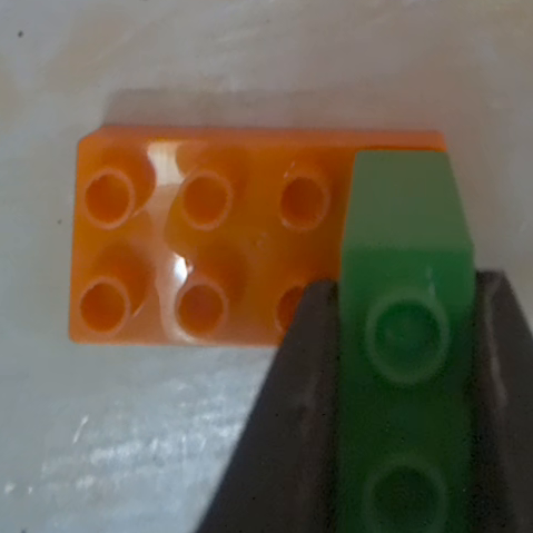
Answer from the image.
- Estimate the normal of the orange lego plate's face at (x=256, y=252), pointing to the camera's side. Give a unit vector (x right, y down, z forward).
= x=-0.20, y=0.28, z=-0.94
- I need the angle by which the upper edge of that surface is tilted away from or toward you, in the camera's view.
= Toward me by 16°.
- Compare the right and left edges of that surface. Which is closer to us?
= The right edge.
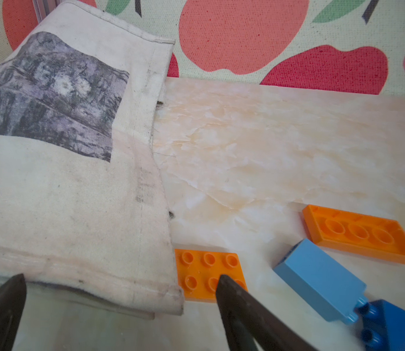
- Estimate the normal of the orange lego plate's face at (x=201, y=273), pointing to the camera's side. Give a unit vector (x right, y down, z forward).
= x=0.27, y=-0.61, z=-0.75
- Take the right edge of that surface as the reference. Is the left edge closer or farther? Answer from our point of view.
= Closer.
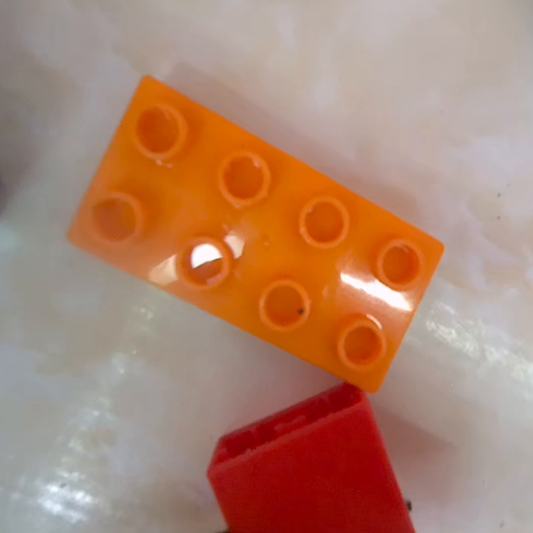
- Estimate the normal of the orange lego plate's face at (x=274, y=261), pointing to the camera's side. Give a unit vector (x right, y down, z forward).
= x=-0.06, y=0.06, z=-1.00
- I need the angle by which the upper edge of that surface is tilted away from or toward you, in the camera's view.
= Toward me by 3°.
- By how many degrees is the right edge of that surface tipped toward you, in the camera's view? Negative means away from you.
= 3
